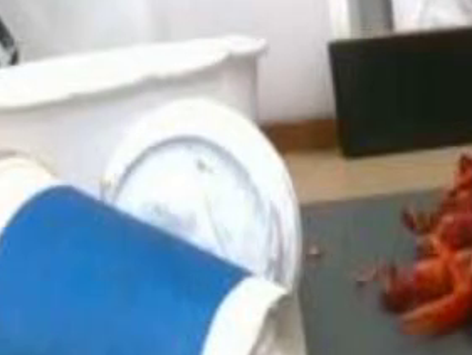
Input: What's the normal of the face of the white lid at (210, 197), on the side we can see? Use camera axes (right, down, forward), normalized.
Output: x=-0.13, y=-0.09, z=-0.99
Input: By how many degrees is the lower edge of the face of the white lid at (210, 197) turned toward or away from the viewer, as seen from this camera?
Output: 4° toward the viewer.
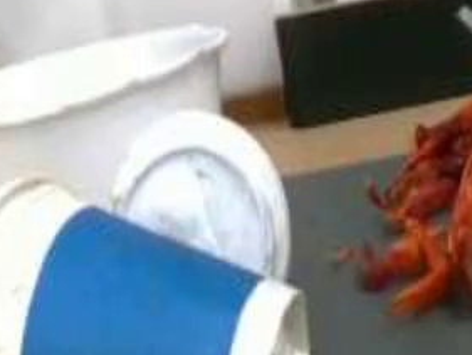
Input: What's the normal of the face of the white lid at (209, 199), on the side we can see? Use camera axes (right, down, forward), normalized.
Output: x=-0.04, y=-0.01, z=-1.00
